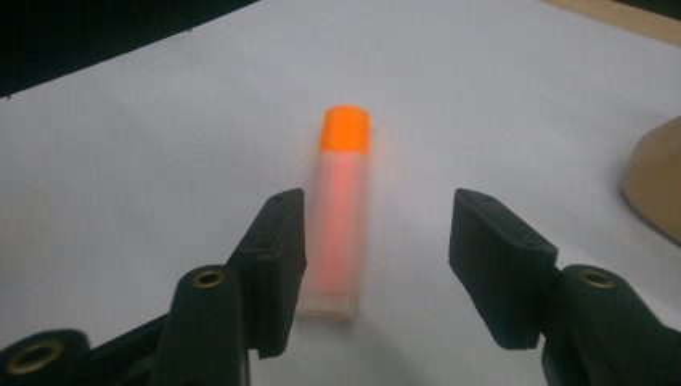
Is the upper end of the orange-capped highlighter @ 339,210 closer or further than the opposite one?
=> Further
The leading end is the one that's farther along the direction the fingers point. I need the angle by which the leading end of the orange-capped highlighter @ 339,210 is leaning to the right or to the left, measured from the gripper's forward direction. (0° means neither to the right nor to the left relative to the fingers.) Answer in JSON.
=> {"direction": "right", "degrees": 7}
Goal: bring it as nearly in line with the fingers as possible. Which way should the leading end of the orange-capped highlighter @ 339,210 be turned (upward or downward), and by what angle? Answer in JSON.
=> {"turn": "down", "degrees": 37}
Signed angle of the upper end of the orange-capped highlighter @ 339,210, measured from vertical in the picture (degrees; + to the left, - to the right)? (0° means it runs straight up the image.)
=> -6
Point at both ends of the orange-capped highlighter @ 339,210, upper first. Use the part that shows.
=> 351,106 and 327,317
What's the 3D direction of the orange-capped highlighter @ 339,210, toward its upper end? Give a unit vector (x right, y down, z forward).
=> x=0.09, y=-0.81, z=0.57
